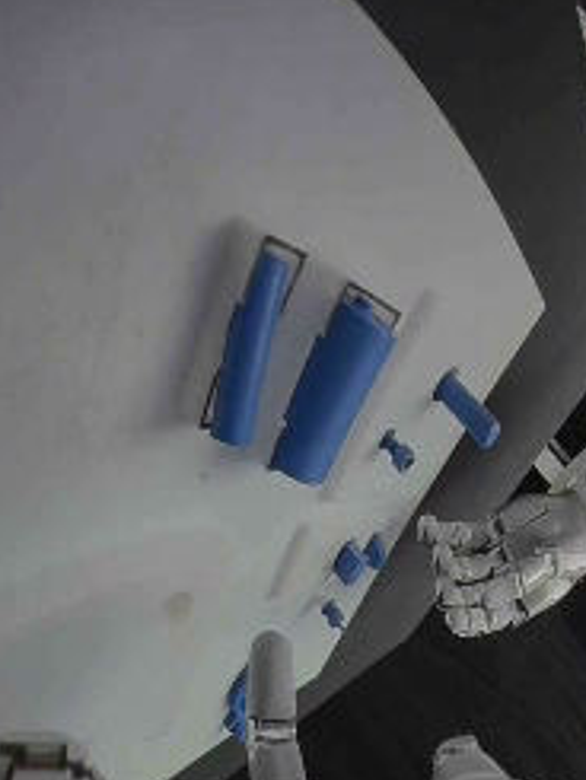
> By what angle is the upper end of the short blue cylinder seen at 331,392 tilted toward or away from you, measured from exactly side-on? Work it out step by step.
Ends: upper 374,306; lower 292,479
Axis, lower to upper (right, down, forward): x=0.43, y=-0.86, z=-0.27
Result: toward by 14 degrees
